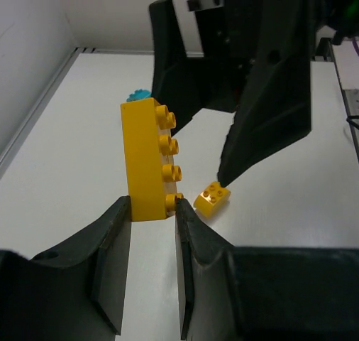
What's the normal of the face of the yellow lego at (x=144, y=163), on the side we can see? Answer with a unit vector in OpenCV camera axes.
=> x=-0.13, y=-0.02, z=-0.99
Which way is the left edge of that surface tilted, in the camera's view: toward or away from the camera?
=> away
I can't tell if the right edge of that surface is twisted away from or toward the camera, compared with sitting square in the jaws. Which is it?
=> toward
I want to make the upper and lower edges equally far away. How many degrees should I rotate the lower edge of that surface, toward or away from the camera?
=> turn it 3° away from the camera
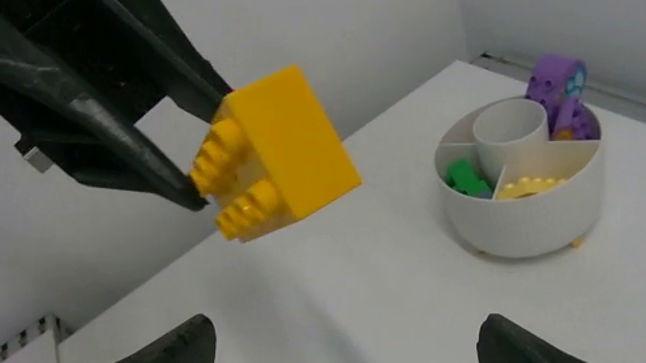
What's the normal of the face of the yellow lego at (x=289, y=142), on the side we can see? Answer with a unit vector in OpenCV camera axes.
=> x=0.24, y=-0.24, z=-0.94
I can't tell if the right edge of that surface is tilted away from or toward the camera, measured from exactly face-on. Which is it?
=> away
